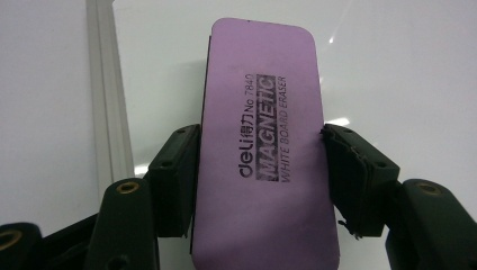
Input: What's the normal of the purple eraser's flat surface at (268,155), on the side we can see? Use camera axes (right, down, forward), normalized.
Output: x=0.11, y=-0.37, z=-0.92
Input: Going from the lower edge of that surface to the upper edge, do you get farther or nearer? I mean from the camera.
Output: farther
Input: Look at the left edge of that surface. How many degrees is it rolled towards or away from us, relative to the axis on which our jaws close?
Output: 6° towards
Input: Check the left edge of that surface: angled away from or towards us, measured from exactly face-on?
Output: towards
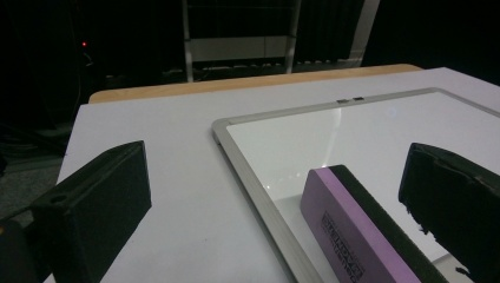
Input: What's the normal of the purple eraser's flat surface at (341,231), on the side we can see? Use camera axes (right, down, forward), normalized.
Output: x=-0.96, y=0.08, z=-0.27
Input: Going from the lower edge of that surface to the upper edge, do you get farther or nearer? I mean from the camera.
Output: nearer
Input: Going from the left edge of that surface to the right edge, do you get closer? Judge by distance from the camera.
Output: yes
